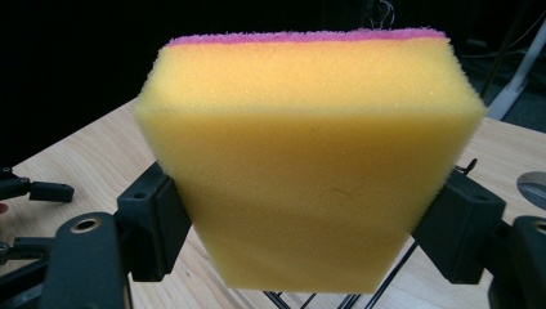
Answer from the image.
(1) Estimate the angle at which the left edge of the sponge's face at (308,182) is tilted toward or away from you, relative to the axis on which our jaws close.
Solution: away by 5 degrees
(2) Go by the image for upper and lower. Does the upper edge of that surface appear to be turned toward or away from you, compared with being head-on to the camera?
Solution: toward
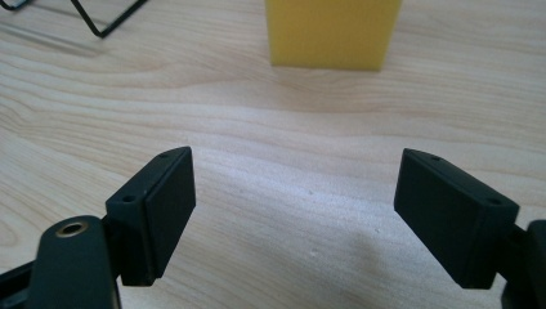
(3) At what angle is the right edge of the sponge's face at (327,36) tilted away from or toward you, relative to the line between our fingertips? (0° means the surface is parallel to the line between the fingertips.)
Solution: toward by 9 degrees
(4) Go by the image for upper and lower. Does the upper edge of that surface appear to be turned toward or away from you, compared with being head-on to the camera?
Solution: toward
